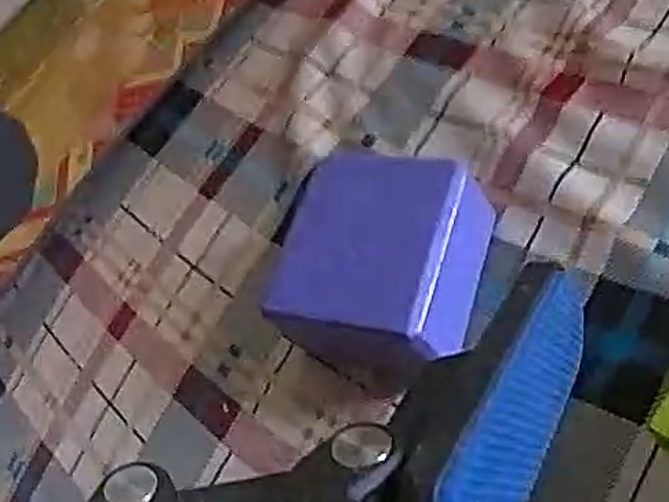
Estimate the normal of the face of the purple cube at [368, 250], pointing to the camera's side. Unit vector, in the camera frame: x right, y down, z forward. (-0.48, -0.49, -0.73)
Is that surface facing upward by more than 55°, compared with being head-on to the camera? No
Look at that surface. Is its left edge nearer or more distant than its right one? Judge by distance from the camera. More distant
